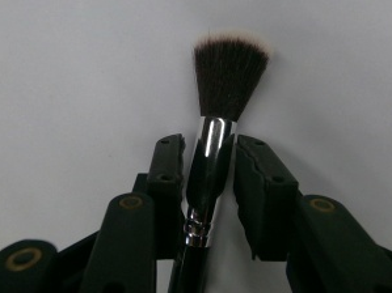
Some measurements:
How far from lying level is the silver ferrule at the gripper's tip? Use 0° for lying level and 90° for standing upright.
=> 3 degrees
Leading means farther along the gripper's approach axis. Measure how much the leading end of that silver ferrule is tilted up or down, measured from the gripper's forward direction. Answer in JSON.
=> {"direction": "up", "degrees": 72}
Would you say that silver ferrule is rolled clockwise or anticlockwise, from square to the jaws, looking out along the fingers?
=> clockwise
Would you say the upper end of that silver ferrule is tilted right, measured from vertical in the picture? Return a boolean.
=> true
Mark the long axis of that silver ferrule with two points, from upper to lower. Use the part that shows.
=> [217, 117] and [193, 246]
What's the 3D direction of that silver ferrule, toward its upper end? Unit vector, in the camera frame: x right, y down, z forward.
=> x=0.18, y=-0.98, z=-0.02
